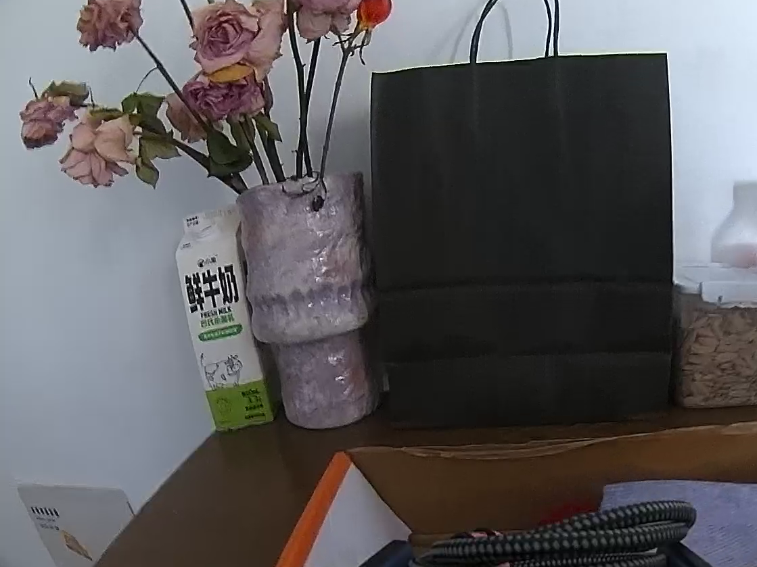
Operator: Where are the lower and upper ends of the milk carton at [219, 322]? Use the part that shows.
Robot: [248, 429] and [198, 213]
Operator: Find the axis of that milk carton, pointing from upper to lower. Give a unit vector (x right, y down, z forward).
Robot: [0.17, 0.98, 0.12]
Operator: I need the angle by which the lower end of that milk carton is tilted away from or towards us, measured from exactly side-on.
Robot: 7° away from us
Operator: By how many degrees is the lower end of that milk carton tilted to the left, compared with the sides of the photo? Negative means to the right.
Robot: -13
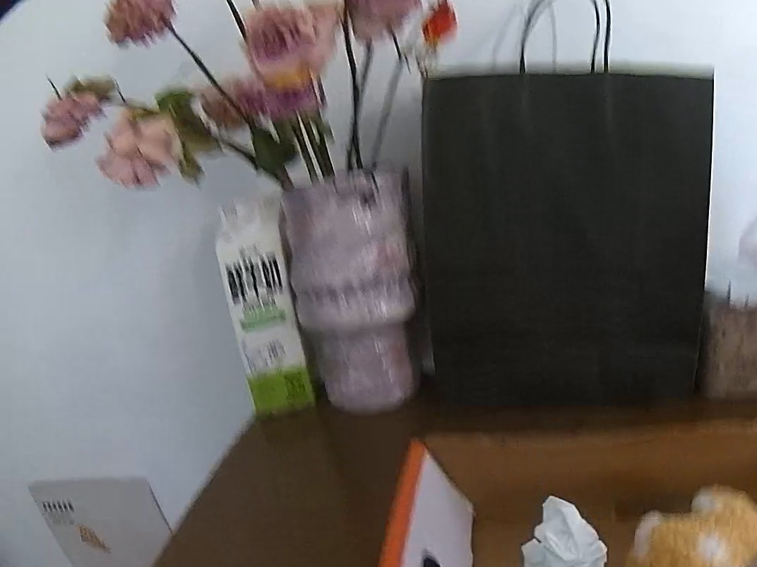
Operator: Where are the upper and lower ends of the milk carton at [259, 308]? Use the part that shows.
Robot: [243, 200] and [284, 414]
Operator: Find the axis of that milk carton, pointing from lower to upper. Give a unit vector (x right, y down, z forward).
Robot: [-0.14, -0.97, -0.20]
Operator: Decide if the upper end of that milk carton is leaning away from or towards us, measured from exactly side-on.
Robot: Towards us
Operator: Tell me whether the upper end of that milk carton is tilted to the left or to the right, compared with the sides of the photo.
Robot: To the left
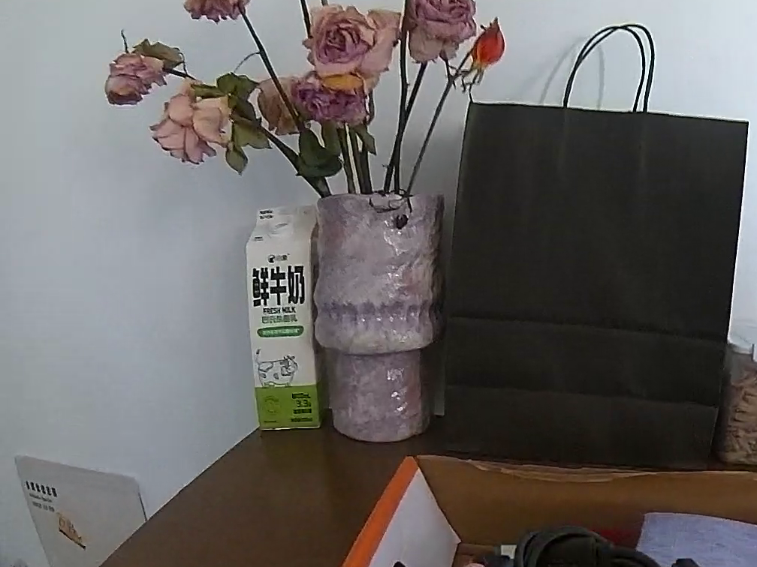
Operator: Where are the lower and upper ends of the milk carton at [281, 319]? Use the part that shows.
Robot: [293, 431] and [278, 208]
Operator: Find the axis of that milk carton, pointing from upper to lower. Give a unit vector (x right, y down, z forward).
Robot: [0.04, 1.00, 0.08]
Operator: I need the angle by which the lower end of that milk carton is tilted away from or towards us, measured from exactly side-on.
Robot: 8° away from us
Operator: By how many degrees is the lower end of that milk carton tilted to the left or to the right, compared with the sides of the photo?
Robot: 4° to the right
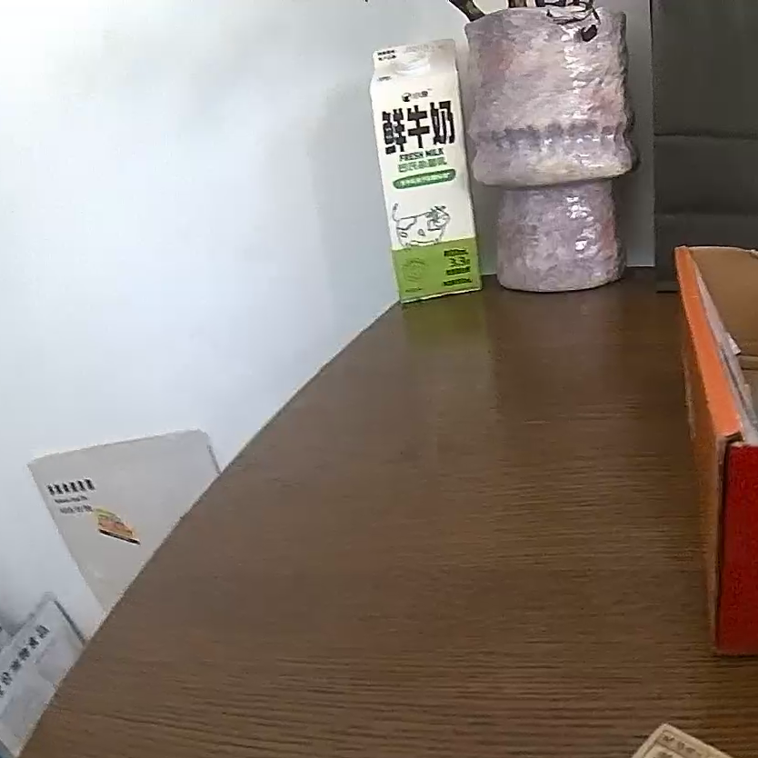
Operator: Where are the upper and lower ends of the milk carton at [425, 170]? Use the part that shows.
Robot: [412, 44] and [441, 298]
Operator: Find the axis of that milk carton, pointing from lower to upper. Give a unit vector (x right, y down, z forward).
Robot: [-0.22, -0.93, -0.31]
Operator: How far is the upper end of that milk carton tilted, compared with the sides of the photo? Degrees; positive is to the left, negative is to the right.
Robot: 7
